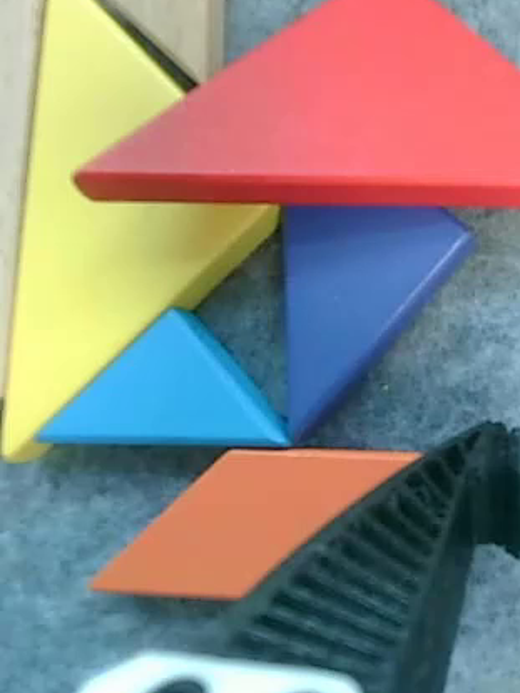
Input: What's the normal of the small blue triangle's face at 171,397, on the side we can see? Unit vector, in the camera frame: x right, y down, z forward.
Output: [-0.42, -0.13, -0.90]
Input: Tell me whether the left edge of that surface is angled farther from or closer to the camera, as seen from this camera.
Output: Farther
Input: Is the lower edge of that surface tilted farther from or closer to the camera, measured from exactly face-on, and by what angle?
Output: Closer by 5°
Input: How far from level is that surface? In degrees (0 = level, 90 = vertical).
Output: 3°
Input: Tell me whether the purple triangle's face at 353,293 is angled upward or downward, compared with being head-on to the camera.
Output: Up
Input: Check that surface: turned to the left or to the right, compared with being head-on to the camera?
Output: Left
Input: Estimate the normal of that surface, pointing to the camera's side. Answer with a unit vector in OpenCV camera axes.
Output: [-0.39, -0.09, -0.91]
